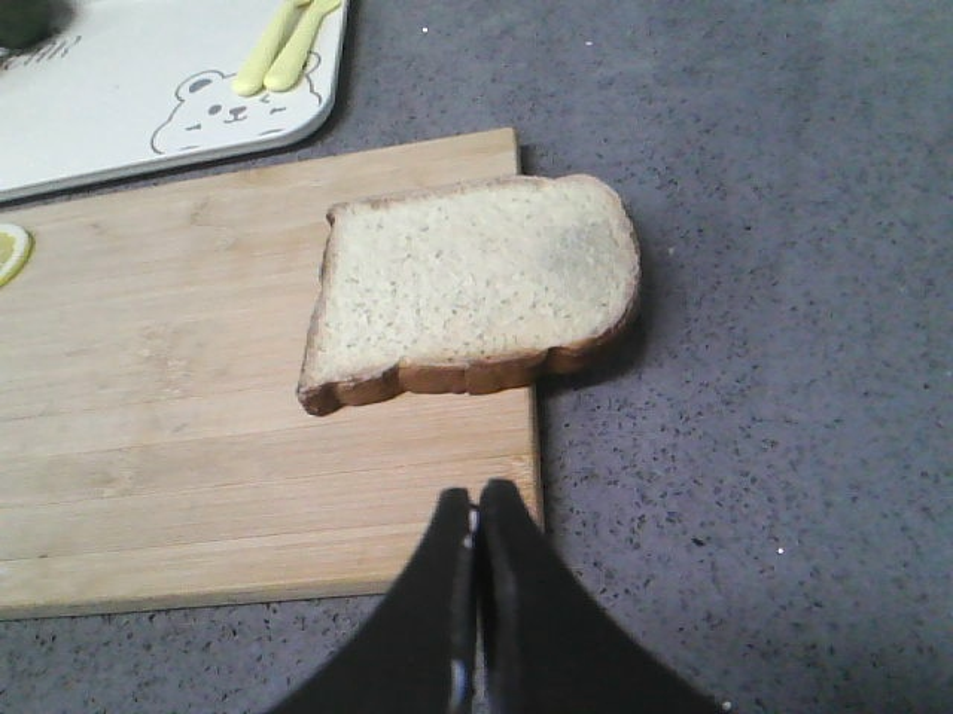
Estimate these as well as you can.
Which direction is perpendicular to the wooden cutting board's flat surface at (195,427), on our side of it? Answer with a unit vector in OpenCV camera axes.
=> (-0.20, -0.57, -0.80)
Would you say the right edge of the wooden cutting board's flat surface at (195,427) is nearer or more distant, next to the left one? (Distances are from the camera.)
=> nearer
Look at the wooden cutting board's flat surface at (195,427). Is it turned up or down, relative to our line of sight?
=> up
